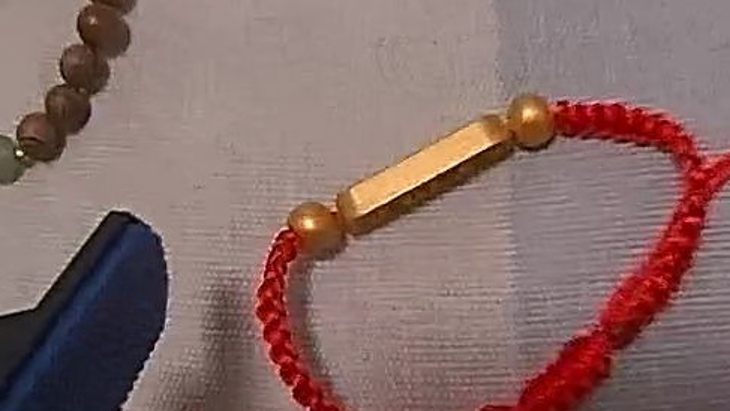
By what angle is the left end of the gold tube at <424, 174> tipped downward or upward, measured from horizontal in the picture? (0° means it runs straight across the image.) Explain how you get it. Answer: Ends: left <341, 221>; right <507, 127>
Result: 29° down
